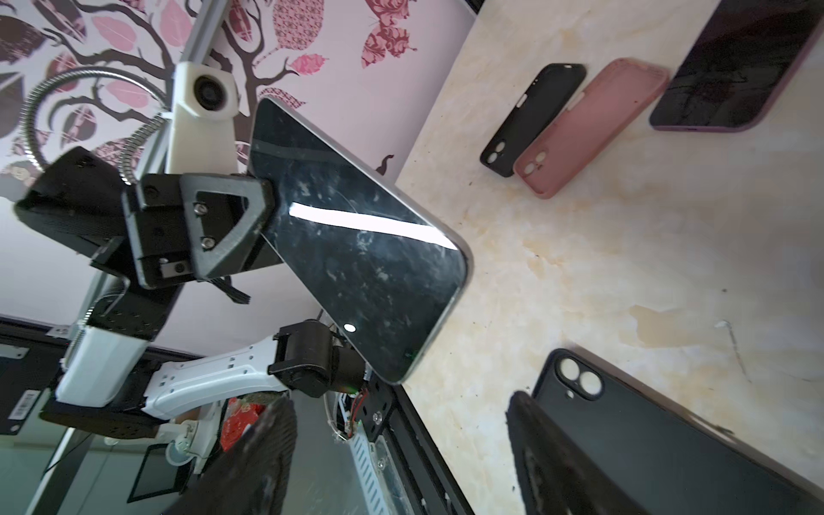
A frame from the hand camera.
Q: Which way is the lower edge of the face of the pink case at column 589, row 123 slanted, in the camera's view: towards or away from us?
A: Towards us.
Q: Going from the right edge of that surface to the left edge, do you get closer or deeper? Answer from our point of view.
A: Deeper.
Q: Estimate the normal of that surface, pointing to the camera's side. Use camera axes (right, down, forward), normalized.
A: x=-0.76, y=-0.34, z=-0.54
